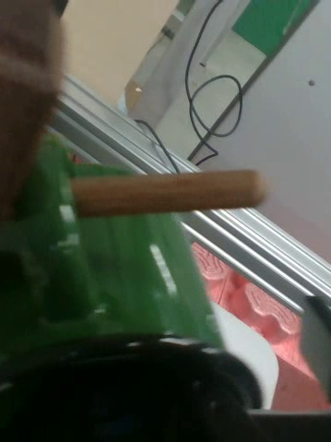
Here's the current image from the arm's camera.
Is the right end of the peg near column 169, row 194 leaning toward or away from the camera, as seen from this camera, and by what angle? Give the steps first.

Ends: right column 266, row 188; left column 73, row 199
Axis, left to right (right, down, forward): x=1.00, y=-0.05, z=0.01
Result: 1 degree away from the camera

